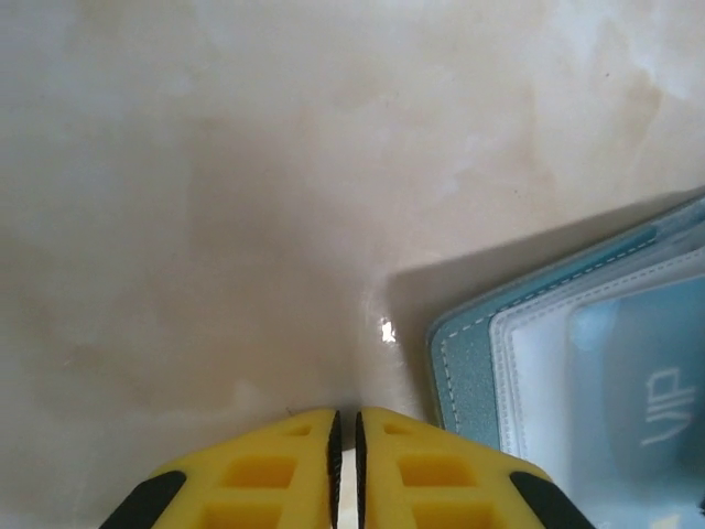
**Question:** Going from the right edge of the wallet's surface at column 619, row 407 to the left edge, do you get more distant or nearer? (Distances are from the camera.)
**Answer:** Nearer

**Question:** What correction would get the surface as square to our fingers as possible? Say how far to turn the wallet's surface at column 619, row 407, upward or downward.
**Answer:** Turn it 7° downward

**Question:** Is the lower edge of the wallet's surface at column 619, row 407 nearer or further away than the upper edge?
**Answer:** Further away

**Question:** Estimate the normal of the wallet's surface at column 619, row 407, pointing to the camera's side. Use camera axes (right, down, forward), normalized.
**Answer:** [0.19, 0.32, -0.93]

